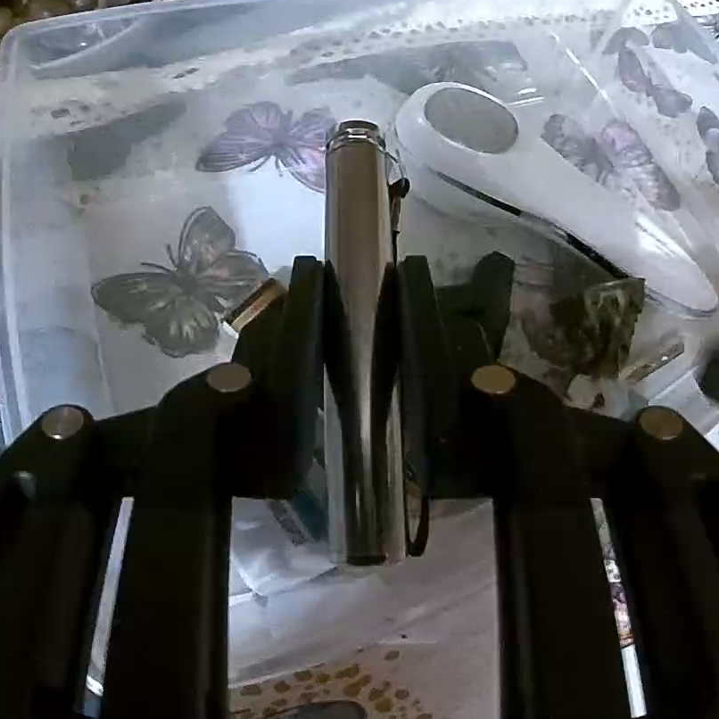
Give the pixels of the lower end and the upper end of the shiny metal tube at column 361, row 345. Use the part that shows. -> column 368, row 565 and column 354, row 120
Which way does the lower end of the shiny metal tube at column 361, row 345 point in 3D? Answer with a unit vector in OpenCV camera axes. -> [0.03, 0.97, -0.22]
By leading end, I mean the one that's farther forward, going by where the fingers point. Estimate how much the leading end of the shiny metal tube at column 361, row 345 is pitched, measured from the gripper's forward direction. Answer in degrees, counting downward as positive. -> -38
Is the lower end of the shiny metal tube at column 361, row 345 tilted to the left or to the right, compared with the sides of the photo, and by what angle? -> Right by 2°.
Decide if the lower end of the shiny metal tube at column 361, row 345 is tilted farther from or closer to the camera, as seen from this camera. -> Closer.
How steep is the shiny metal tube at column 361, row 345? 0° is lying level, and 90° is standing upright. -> 4°.
